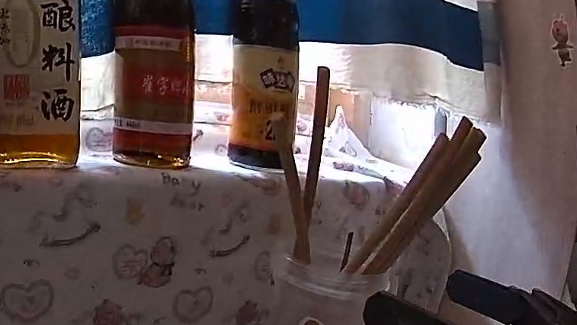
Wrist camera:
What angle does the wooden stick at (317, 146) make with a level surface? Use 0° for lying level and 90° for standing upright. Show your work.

Ends: upper (323, 66); lower (304, 225)
Axis, lower to upper (right, down, forward): [0.12, -0.86, -0.50]
Up: [0.12, -0.99, -0.08]
Result: 65 degrees.

